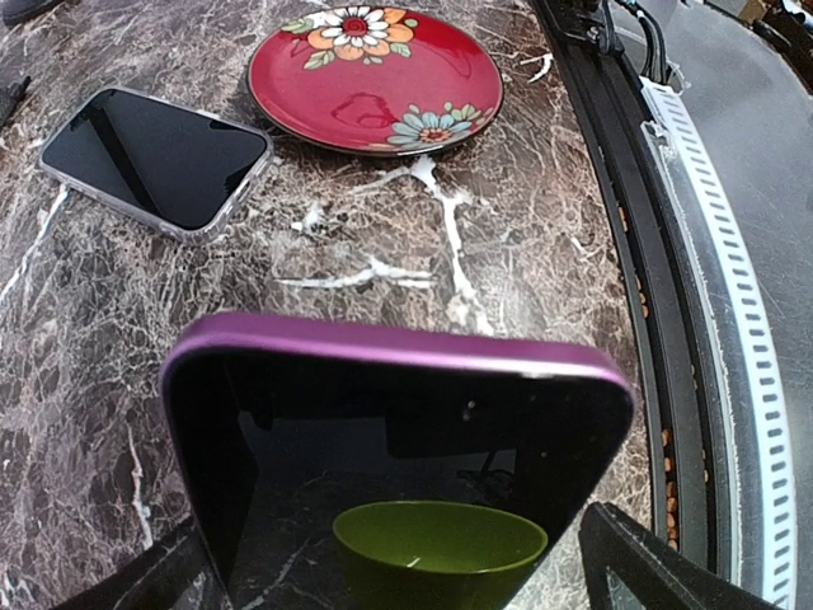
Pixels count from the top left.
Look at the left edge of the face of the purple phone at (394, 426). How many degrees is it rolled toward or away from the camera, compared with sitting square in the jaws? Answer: Toward by 1 degree
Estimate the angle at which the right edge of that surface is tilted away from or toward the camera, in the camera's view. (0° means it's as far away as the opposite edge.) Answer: 0 degrees
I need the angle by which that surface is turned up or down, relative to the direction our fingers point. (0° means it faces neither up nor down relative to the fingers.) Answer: Down by 7 degrees
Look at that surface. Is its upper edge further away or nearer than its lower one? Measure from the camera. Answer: Nearer
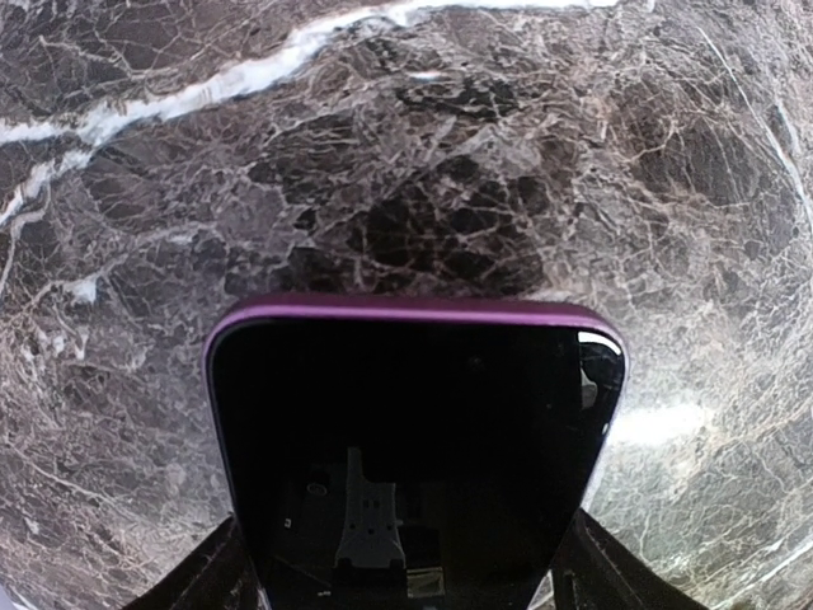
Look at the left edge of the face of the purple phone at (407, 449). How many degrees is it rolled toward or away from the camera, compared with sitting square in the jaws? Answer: Toward by 2 degrees
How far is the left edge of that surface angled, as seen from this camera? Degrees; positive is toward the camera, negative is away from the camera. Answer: 3
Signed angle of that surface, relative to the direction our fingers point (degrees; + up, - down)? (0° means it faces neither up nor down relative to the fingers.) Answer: 11
